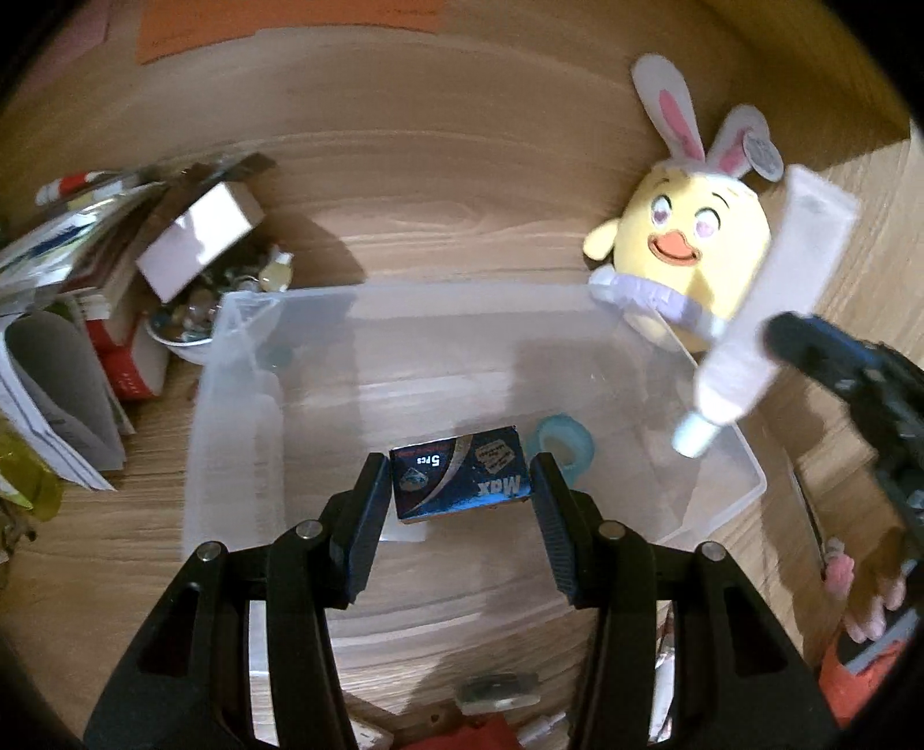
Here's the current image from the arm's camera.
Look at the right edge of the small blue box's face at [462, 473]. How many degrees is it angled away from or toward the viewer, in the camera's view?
Away from the viewer by 2 degrees.

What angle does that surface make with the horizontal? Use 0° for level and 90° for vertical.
20 degrees.

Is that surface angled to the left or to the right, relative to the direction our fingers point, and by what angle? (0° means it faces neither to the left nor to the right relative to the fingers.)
To the right by 1 degree.

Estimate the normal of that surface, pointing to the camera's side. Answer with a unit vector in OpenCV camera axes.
x=0.03, y=-0.36, z=-0.93

